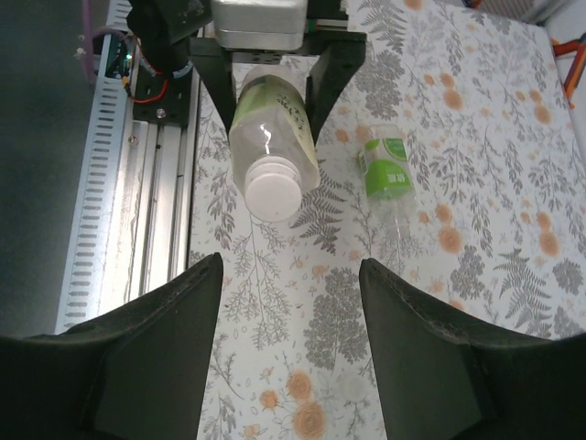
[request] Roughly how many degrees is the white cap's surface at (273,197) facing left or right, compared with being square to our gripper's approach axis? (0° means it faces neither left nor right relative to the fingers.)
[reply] 7° right
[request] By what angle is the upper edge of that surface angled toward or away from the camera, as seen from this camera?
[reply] 24° toward
